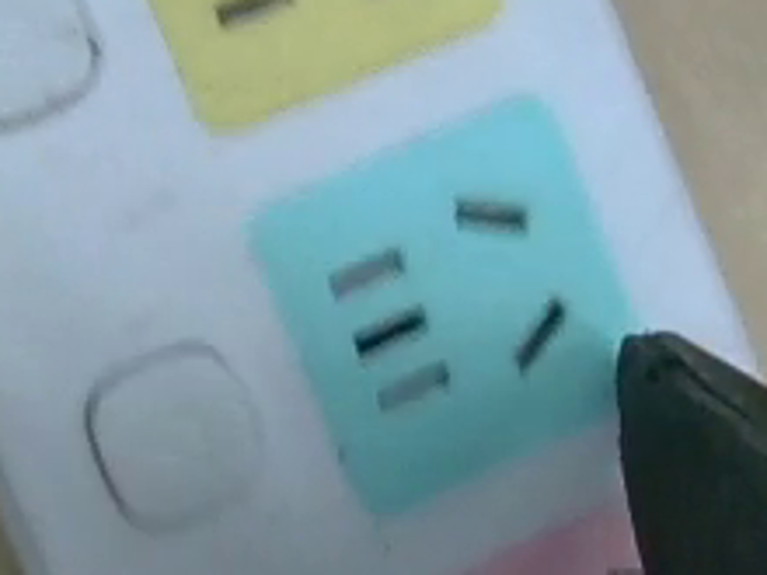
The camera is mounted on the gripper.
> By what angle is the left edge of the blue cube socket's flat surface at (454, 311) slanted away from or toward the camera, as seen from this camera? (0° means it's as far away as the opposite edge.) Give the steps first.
Normal (right, down, forward): (0.23, 0.10, -0.97)
Result: 16° toward the camera
